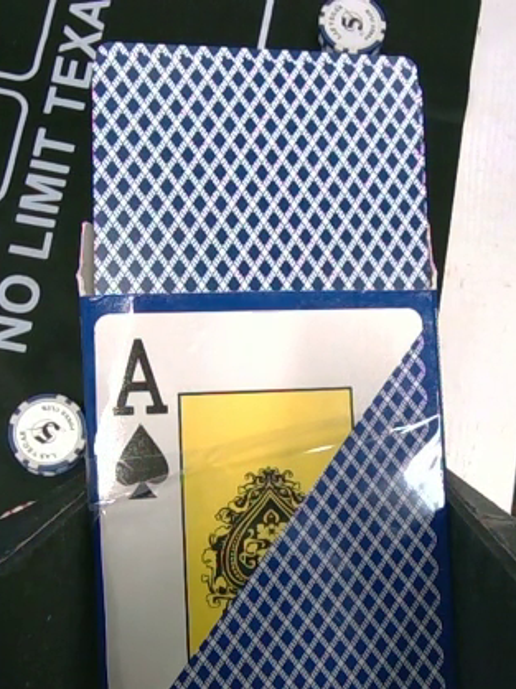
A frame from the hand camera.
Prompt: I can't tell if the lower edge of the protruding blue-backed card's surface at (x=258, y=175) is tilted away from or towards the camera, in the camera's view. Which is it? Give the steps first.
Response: Normal (right, down, forward): [0.07, -0.21, -0.98]
Result: Towards the camera.

